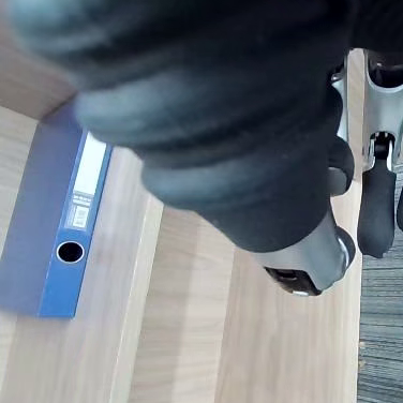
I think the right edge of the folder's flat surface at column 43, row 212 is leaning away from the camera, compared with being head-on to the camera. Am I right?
no
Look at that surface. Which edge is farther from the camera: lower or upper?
upper
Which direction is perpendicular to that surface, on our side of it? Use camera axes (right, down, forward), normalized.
x=-0.77, y=-0.24, z=-0.59
